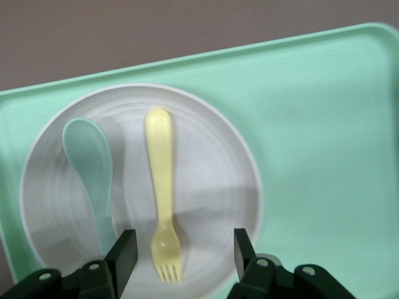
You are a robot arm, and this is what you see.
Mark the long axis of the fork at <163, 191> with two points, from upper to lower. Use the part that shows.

<158, 108> and <168, 283>

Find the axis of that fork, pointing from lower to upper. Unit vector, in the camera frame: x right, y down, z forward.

[-0.05, -1.00, -0.06]

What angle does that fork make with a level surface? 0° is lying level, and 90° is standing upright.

2 deg

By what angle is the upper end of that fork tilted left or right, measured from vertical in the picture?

4 deg left

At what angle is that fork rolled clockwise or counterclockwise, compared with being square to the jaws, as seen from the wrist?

2 deg counterclockwise

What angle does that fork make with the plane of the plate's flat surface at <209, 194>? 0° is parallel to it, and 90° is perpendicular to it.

2 deg

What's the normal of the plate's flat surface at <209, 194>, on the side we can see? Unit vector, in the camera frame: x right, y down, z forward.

[0.02, 0.10, -0.99]

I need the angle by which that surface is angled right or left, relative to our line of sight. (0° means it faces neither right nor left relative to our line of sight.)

4 deg right

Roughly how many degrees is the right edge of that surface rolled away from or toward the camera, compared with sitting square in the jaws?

1 deg away

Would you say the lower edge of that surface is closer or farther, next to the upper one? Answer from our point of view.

farther

